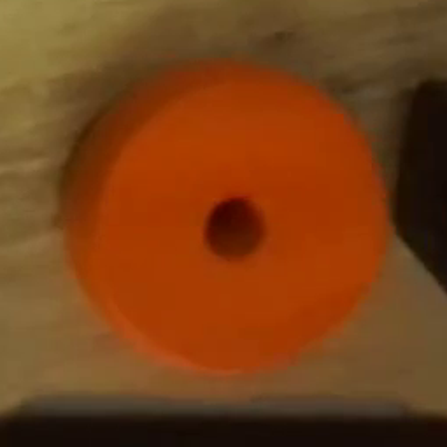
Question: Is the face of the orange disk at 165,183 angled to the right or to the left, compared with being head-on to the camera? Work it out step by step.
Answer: Normal (right, down, forward): x=0.37, y=0.32, z=-0.87
Result: To the right.

